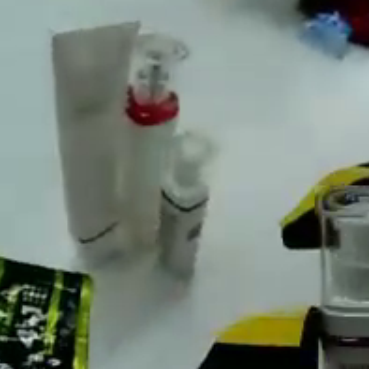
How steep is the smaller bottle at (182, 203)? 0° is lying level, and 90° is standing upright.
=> 84°
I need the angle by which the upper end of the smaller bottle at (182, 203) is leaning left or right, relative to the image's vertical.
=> 8° right
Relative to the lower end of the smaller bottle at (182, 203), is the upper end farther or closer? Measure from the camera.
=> closer
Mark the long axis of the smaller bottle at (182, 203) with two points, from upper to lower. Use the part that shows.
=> (195, 132) and (174, 274)
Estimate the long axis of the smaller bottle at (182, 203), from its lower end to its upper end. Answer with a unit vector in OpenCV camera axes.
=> [0.14, -0.80, -0.59]
